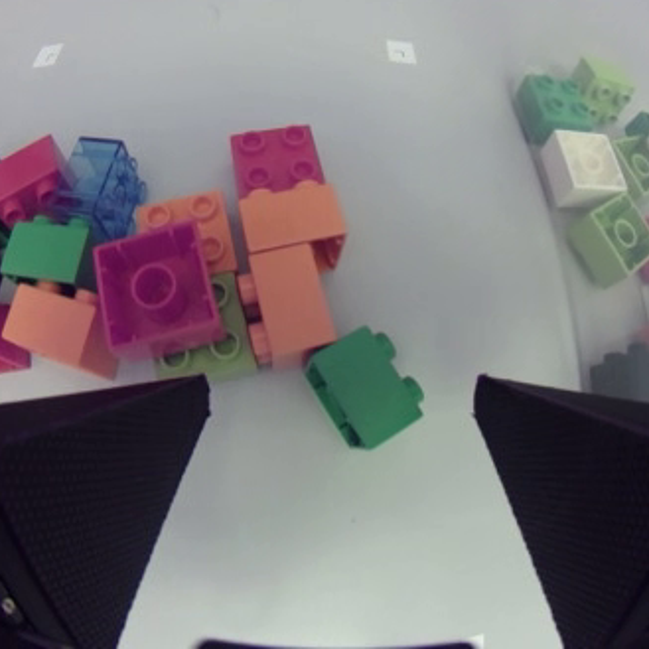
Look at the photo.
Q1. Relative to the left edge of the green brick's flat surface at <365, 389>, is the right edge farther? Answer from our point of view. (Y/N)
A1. Y

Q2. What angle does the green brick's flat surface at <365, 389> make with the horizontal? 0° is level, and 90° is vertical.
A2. 1°

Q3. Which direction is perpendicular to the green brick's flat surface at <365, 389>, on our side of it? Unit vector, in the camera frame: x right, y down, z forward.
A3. x=0.09, y=-0.25, z=-0.97

